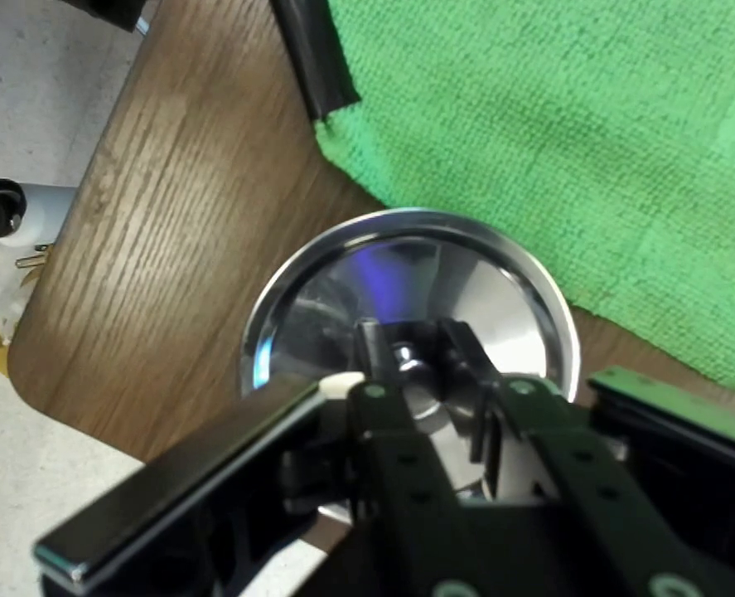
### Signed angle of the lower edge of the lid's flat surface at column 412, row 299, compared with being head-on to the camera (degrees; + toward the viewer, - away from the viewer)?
-7

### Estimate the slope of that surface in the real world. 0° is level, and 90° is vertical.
1°

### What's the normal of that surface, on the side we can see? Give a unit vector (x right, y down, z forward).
[0.02, 0.12, -0.99]

